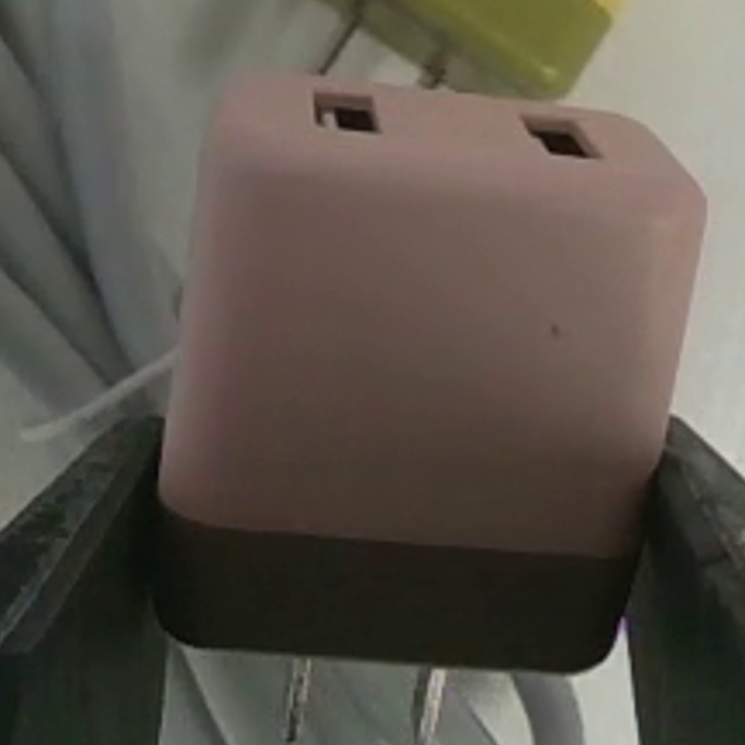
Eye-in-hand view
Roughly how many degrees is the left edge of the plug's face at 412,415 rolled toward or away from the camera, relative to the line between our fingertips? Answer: Toward by 4°.
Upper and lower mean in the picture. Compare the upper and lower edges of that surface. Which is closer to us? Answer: Upper.
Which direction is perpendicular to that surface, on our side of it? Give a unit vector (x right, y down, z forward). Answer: (0.05, 0.40, -0.92)
